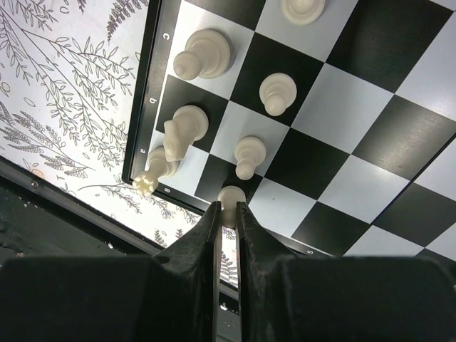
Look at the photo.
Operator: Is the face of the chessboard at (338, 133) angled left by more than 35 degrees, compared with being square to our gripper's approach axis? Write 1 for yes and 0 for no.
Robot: 0
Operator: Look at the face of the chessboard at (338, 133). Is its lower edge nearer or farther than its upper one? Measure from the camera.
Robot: Farther.
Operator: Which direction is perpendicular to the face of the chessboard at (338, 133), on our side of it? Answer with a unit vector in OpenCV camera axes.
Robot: (-0.23, 0.51, -0.83)
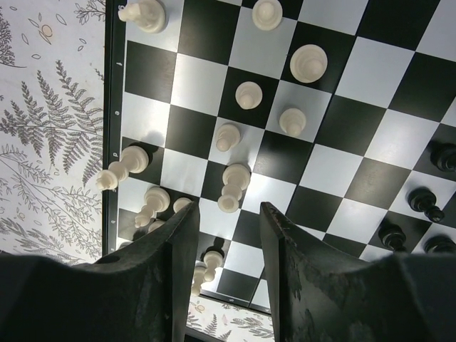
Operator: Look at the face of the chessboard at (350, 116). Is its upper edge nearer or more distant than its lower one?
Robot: Nearer.
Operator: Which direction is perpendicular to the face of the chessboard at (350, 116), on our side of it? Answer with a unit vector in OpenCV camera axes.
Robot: (-0.16, 0.43, -0.89)
